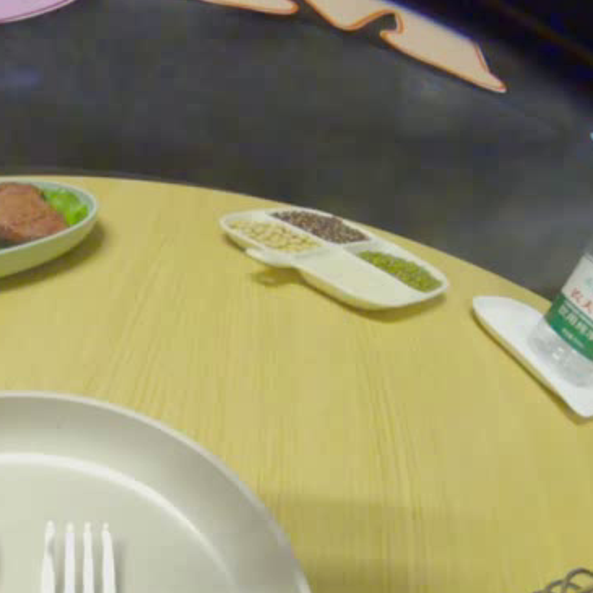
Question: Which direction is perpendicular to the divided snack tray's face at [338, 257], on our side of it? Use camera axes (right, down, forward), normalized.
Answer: x=0.26, y=-0.83, z=-0.49

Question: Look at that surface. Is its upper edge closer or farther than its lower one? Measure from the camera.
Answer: Farther

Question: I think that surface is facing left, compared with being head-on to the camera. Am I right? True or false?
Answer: False

